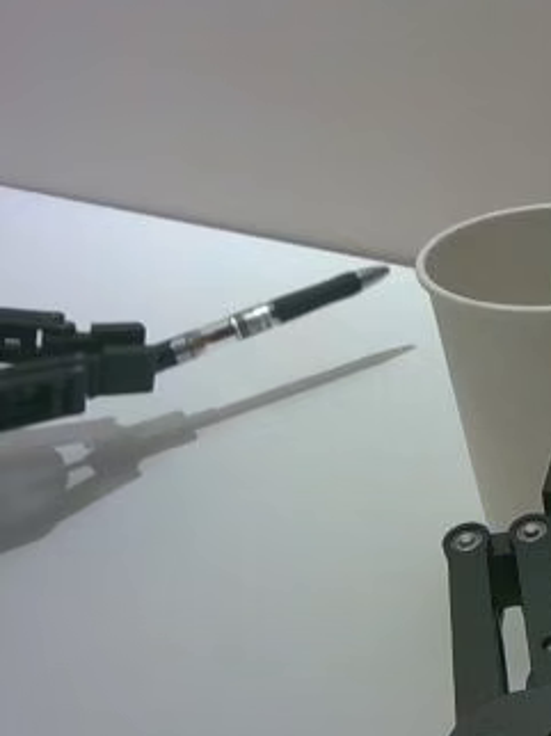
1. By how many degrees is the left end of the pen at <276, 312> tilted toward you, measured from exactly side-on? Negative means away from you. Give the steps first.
Ends: left <153, 358>; right <387, 270>
Axis, right to left (right, down, forward): (-0.90, 0.39, -0.21)
Result: 13
